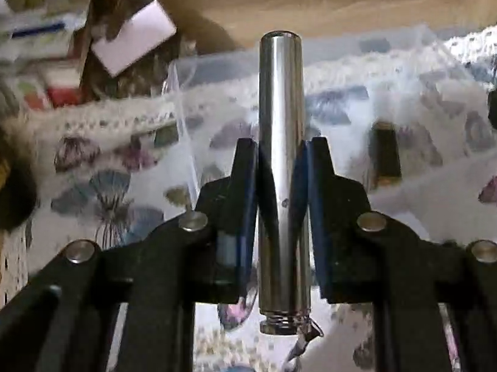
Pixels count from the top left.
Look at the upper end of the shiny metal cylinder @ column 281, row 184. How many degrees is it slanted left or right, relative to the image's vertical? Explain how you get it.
Ends: upper column 281, row 31; lower column 282, row 334
Result: 0°.
